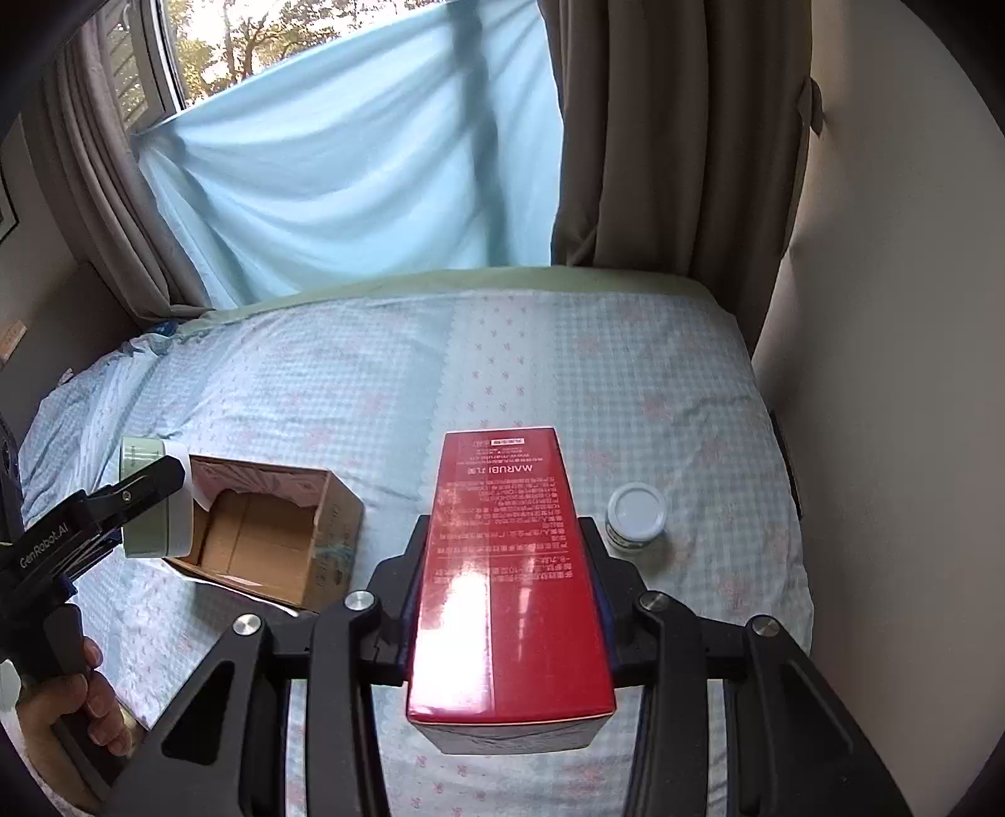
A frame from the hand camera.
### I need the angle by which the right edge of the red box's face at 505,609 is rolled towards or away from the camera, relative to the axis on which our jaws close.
3 deg towards the camera

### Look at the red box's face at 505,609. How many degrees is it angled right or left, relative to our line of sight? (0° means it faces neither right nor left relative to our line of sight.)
4 deg left

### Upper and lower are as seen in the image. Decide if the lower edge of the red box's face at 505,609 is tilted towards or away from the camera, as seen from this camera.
towards the camera

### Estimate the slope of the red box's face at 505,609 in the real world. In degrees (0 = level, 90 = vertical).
28 deg

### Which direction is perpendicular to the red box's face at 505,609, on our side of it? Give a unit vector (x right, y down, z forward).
[-0.06, -0.89, -0.45]

